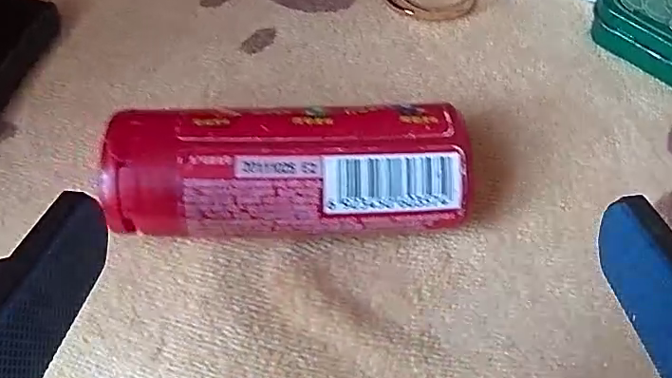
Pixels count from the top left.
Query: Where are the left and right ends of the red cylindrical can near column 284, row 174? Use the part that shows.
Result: column 98, row 171 and column 470, row 166
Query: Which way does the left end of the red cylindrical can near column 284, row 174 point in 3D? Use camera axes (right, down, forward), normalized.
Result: [-1.00, 0.03, -0.05]
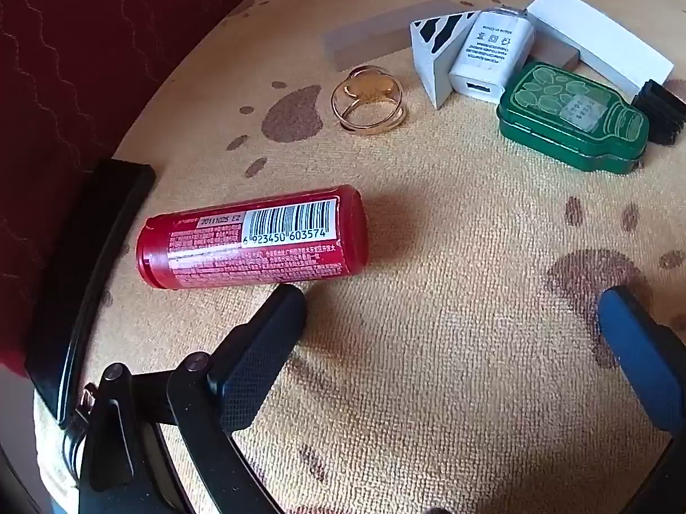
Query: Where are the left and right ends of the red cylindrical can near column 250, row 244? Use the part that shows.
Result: column 136, row 259 and column 367, row 226
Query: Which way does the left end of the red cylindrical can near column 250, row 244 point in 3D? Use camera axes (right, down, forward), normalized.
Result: [-0.96, 0.15, 0.25]
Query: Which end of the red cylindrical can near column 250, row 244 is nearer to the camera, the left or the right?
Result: The right end
